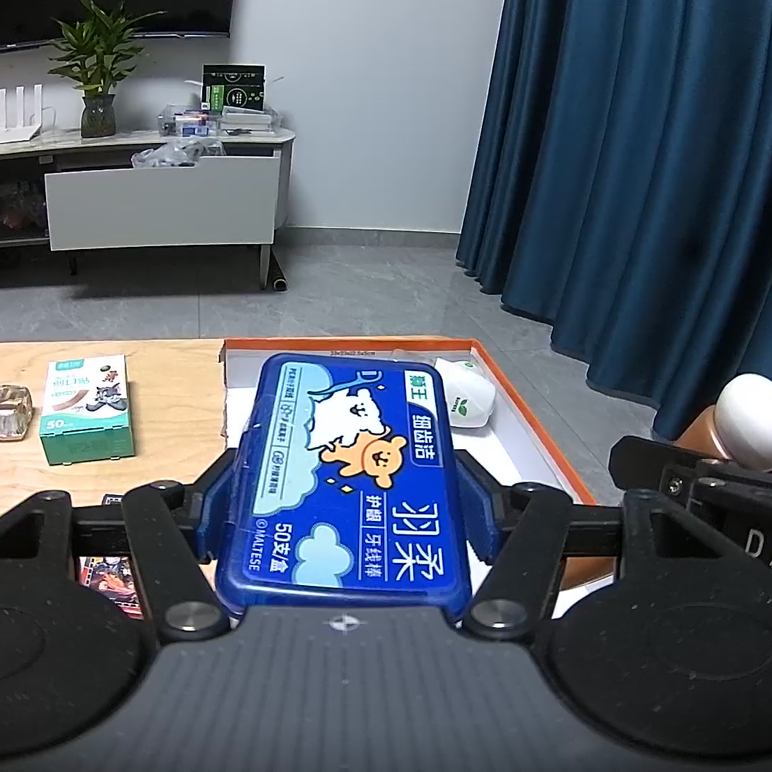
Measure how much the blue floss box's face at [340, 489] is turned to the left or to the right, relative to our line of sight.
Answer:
to the right by 3 deg
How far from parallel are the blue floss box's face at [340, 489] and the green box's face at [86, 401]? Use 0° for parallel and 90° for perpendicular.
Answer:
8 deg
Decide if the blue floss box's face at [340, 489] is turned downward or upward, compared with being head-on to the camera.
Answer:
upward
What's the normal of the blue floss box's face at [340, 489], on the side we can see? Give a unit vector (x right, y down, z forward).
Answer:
(0.10, -0.73, -0.67)
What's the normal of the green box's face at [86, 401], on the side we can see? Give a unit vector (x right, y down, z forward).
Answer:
(0.15, -0.82, -0.56)
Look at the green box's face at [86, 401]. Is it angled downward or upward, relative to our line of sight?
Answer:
upward
